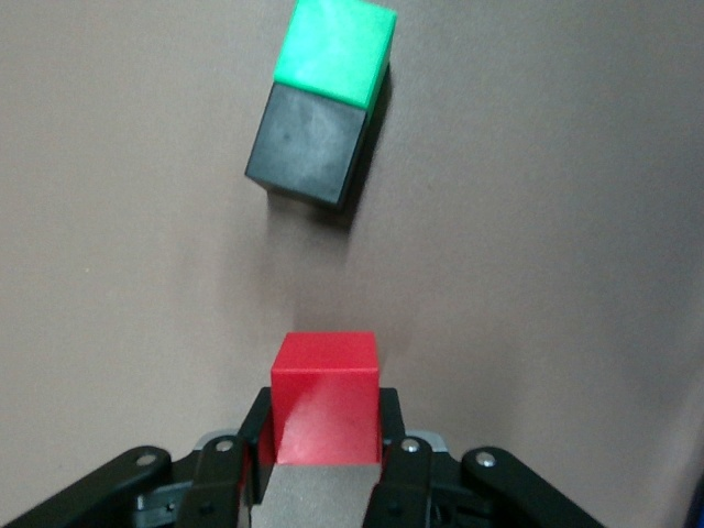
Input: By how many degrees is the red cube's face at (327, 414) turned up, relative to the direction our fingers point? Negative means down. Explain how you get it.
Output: Normal (right, down, forward): [-0.03, 0.12, -0.99]
Fingers: [0.01, -0.08, 1.00]
Result: -3
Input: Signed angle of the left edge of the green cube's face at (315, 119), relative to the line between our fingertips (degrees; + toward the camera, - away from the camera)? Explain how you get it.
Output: Normal (right, down, forward): [-0.01, 0.05, -1.00]
Line between the fingertips: [1.00, -0.02, -0.01]
Result: 0
